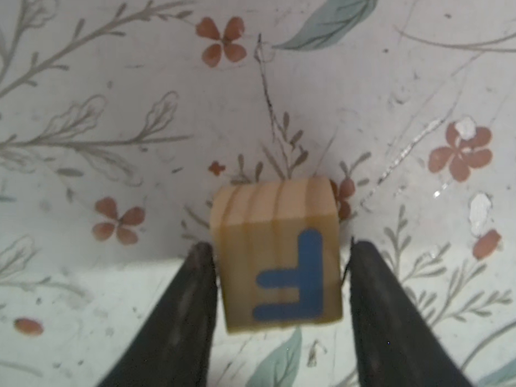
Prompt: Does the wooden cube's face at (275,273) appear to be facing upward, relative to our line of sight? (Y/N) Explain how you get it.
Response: Normal (right, down, forward): [-0.03, 0.47, -0.88]
Result: N

